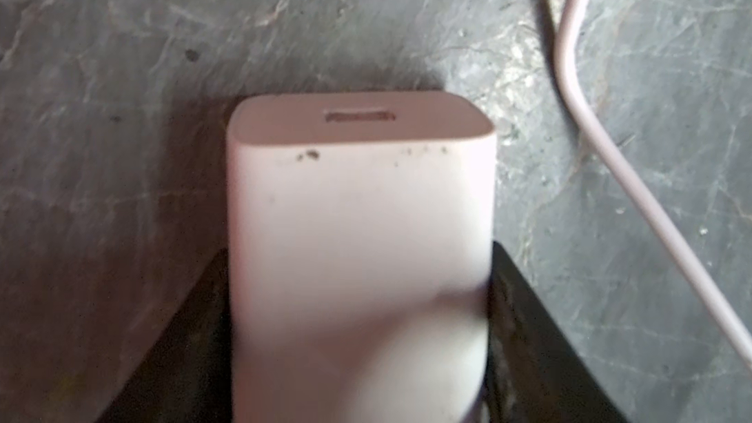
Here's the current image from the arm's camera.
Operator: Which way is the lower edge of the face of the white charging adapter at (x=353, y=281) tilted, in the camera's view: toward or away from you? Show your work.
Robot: Normal (right, down, forward): (0.16, 0.47, -0.87)
Result: away
